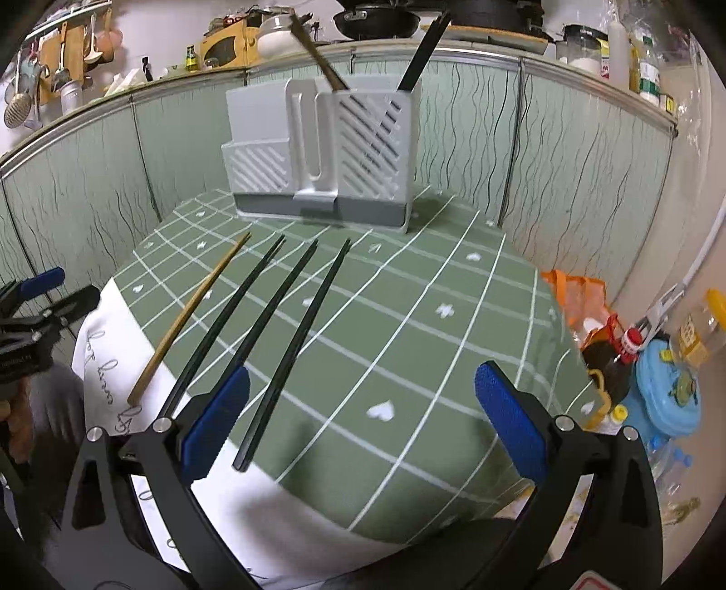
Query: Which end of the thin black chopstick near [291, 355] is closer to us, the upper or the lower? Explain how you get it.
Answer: Ends: upper [350, 239]; lower [238, 470]
Axis, lower to upper (right, down, forward): (0.24, -0.67, 0.71)
Result: the lower end
